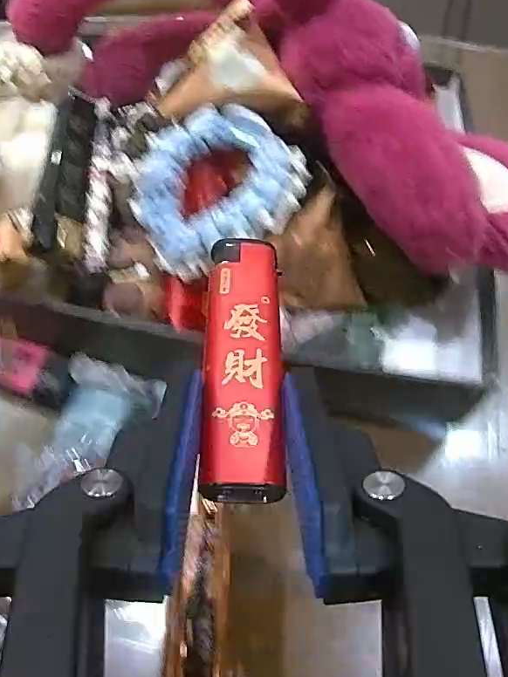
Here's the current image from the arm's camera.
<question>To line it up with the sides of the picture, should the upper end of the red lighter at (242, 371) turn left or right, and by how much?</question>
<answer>turn it 1° right</answer>
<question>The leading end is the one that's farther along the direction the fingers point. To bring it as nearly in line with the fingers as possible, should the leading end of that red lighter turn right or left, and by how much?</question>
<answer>turn it 1° right</answer>
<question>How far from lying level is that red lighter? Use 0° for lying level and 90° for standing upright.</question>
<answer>0°</answer>
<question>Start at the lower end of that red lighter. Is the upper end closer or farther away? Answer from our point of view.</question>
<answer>farther away</answer>
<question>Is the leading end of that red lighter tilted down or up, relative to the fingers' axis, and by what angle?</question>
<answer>34° up</answer>
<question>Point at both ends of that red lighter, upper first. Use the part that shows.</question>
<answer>(239, 239) and (244, 502)</answer>
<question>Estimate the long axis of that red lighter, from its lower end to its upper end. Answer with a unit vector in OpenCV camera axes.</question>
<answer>x=-0.03, y=-0.86, z=0.50</answer>
